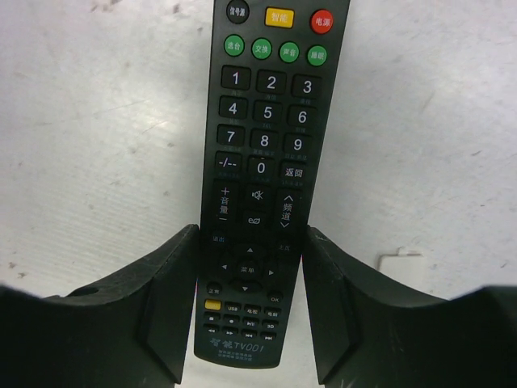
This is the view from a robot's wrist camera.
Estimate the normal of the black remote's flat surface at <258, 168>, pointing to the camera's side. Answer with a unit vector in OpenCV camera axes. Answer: (-0.03, 0.36, -0.93)
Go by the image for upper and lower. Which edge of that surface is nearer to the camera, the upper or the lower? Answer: The upper edge
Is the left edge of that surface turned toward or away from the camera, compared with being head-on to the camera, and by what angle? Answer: Away from the camera by 2 degrees
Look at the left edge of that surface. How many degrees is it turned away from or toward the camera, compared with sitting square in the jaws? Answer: Away from the camera by 2 degrees
